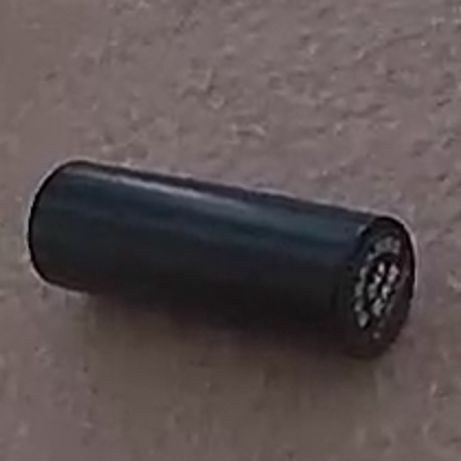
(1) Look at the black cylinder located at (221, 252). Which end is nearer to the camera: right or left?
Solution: right
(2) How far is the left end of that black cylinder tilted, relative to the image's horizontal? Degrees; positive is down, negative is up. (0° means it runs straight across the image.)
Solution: -11
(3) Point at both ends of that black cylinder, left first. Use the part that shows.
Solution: (29, 214) and (414, 290)
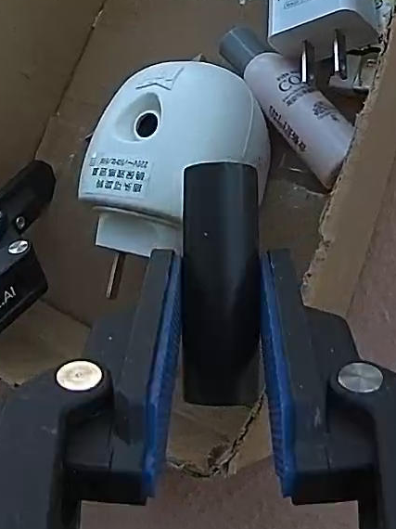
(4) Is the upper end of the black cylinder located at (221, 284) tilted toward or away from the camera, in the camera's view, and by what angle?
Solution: toward by 5 degrees
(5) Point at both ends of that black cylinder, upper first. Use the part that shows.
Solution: (220, 162) and (222, 406)
